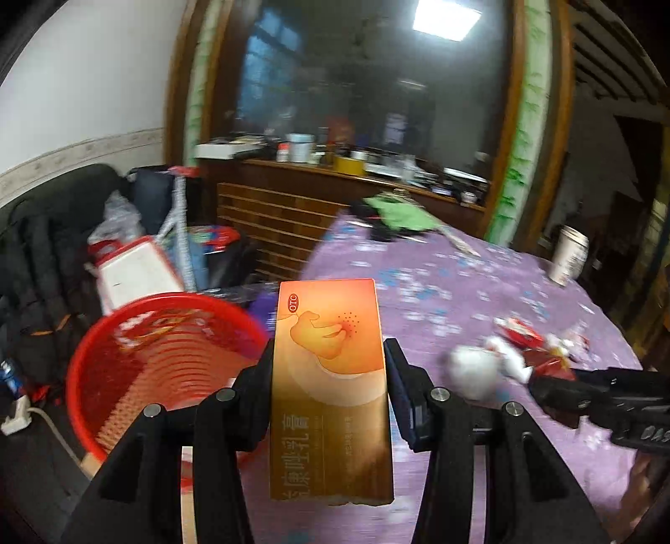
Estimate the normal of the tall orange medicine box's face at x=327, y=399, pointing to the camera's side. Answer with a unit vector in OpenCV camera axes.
[0.01, -0.63, -0.77]

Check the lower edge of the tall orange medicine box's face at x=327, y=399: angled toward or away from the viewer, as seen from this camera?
toward the viewer

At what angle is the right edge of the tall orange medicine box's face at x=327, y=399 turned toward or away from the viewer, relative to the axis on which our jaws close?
1° toward the viewer

